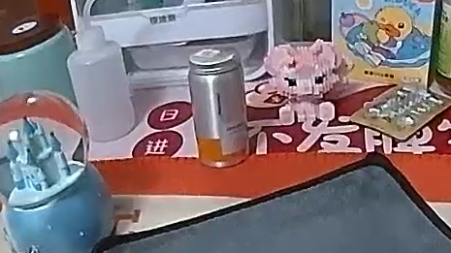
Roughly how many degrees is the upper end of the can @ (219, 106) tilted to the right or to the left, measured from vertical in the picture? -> left by 8 degrees
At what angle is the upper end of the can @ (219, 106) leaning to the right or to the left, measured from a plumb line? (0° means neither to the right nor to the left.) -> 0 degrees
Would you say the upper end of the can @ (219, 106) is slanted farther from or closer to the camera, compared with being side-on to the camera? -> closer
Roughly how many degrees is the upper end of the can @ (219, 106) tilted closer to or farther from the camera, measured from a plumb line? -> farther by 7 degrees
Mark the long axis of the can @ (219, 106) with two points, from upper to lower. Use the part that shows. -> (211, 47) and (227, 166)
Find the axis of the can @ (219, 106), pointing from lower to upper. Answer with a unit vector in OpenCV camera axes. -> [-0.14, -0.91, -0.39]
